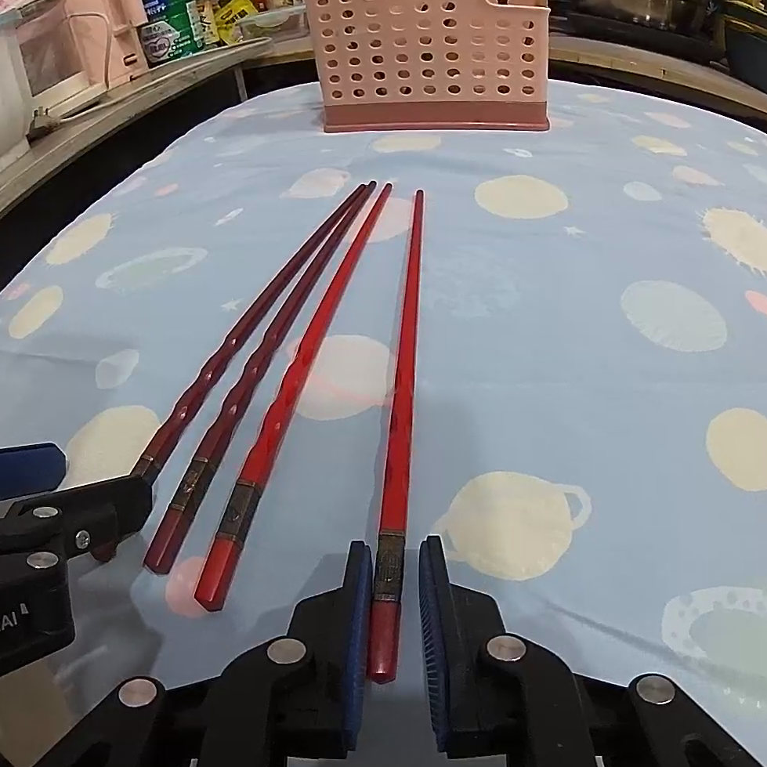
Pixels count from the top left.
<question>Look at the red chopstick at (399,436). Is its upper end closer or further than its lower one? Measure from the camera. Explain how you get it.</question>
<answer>Ends: upper (419,190); lower (379,682)
Axis, lower to upper (right, down, forward): (0.09, -0.72, 0.69)
Result: further</answer>
